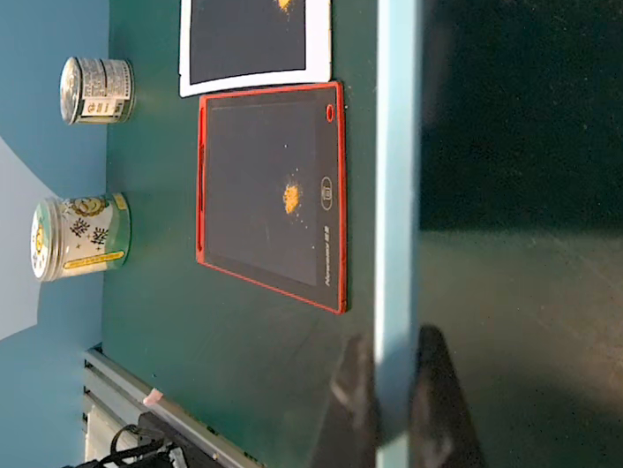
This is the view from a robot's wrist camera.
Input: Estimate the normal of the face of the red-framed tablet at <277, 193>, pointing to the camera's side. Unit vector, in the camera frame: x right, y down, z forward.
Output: [-0.82, 0.09, -0.57]
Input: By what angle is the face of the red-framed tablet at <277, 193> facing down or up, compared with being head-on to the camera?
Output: Down by 5°.
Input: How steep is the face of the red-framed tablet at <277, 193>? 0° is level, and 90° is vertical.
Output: 1°.
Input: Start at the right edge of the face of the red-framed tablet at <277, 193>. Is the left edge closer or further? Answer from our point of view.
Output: Further.
